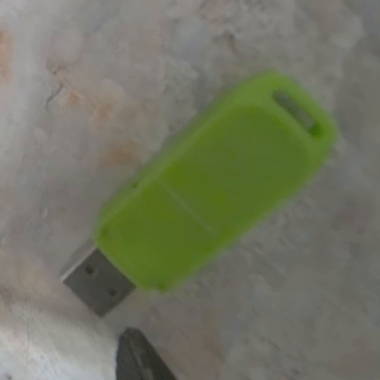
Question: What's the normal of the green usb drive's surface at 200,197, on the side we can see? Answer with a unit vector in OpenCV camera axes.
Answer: x=0.13, y=0.43, z=-0.89

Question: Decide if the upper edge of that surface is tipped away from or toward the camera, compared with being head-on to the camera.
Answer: Toward the camera

